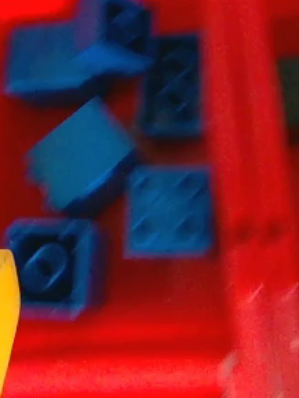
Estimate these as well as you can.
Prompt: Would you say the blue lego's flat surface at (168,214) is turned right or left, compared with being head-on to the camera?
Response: left

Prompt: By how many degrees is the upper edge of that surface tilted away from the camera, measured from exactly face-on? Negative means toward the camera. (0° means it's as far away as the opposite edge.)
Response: 5

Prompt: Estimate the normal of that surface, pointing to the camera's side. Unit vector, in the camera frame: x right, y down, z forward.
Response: x=-0.20, y=-0.11, z=-0.97

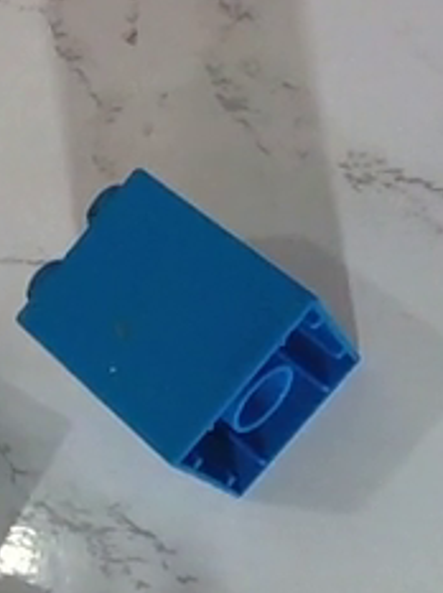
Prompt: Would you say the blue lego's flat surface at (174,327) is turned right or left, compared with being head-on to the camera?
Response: left

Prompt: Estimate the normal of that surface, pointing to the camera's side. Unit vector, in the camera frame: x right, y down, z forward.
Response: x=-0.32, y=-0.33, z=-0.89

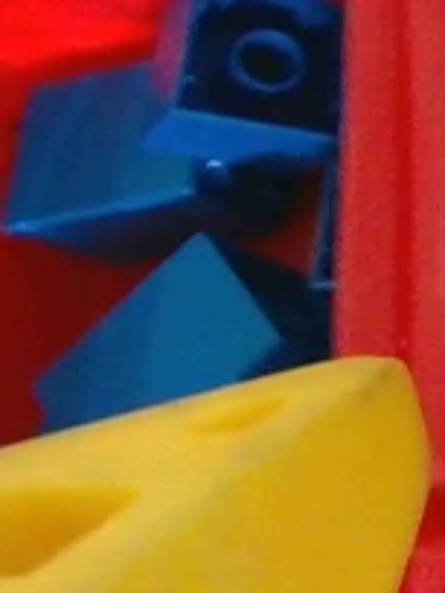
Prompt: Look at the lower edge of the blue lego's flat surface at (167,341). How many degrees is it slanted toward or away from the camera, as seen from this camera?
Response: toward the camera by 16 degrees

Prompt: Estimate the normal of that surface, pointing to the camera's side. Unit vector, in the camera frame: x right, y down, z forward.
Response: x=-0.60, y=-0.24, z=-0.77

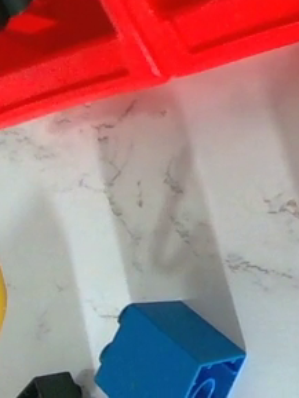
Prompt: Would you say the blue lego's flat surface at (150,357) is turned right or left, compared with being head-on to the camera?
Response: left

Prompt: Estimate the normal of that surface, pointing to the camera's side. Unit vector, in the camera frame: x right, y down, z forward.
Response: x=-0.63, y=-0.15, z=-0.76

